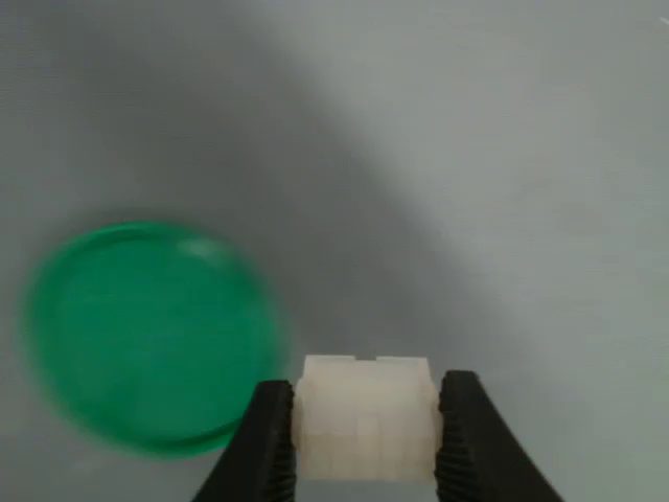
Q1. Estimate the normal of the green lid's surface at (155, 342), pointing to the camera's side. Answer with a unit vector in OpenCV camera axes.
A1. (0.00, 0.34, -0.94)

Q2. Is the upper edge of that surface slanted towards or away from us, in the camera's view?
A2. towards

